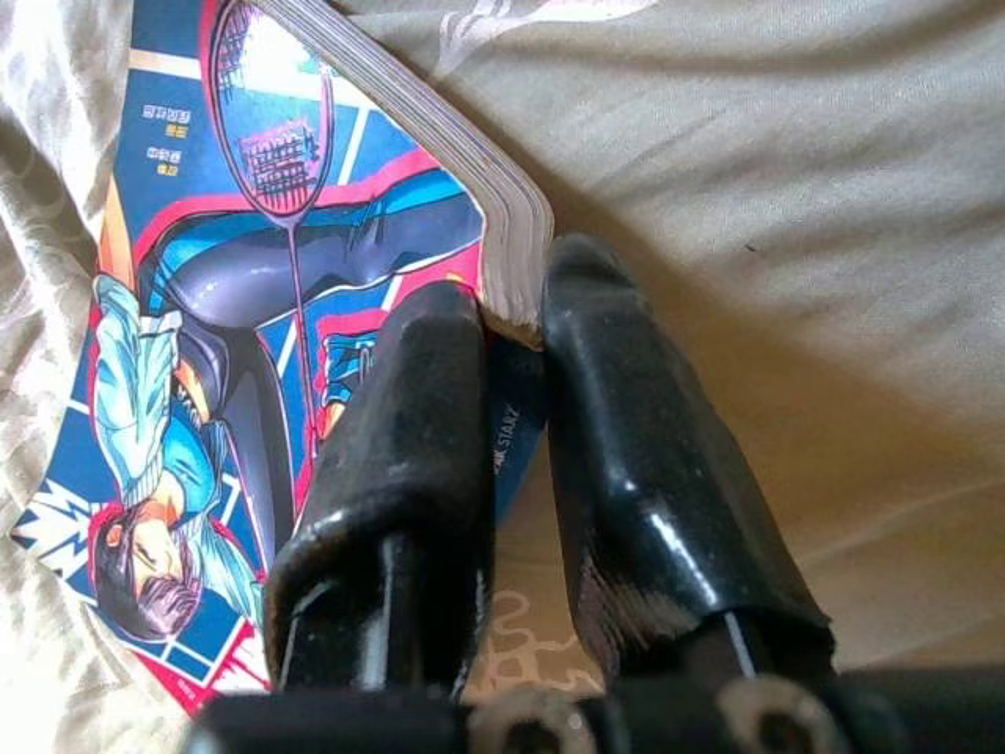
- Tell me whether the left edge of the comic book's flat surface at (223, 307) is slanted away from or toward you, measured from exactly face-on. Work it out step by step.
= Normal (right, down, forward): (-0.49, 0.18, -0.85)
Result: away from me
